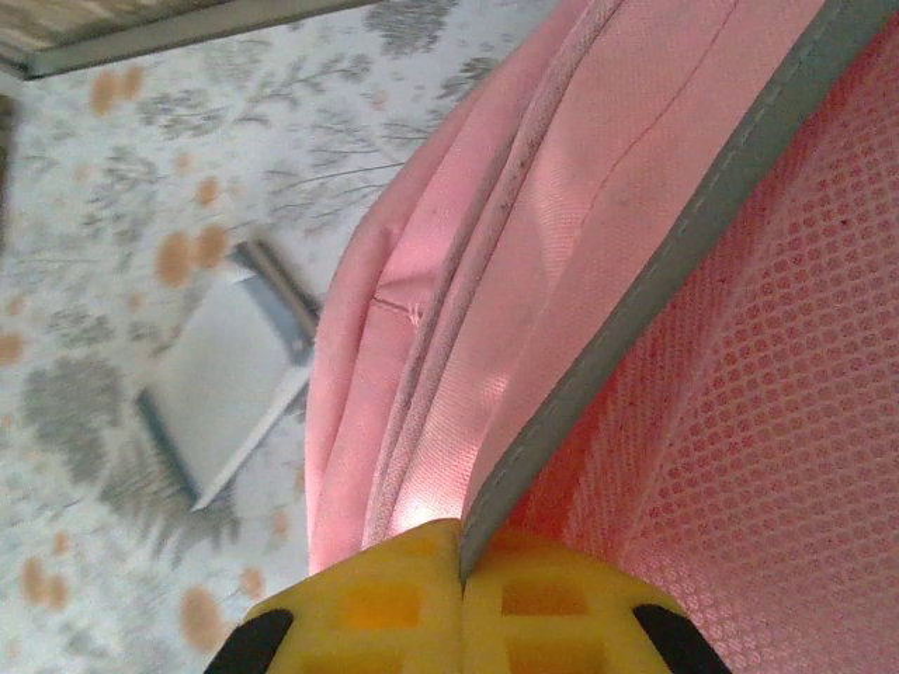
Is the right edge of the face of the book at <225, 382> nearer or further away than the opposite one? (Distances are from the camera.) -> Nearer.
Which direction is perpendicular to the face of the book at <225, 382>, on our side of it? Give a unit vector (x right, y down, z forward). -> (-0.46, -0.05, -0.89)
